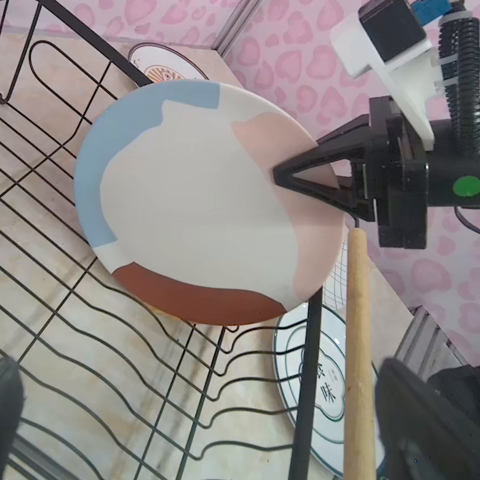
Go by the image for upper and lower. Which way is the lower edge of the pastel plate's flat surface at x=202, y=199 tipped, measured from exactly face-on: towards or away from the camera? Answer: Away from the camera
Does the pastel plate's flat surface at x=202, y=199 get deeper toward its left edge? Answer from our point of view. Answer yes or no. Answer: Yes
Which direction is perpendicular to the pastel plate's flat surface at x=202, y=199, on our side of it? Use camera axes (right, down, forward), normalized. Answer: (-0.11, 0.56, -0.82)
